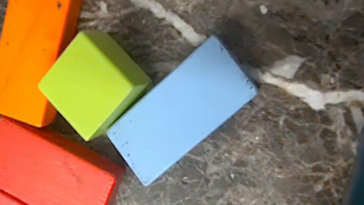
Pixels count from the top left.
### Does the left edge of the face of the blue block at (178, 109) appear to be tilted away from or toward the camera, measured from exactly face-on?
Away from the camera

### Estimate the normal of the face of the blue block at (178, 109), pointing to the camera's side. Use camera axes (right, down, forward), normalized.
(-0.16, 0.10, -0.98)

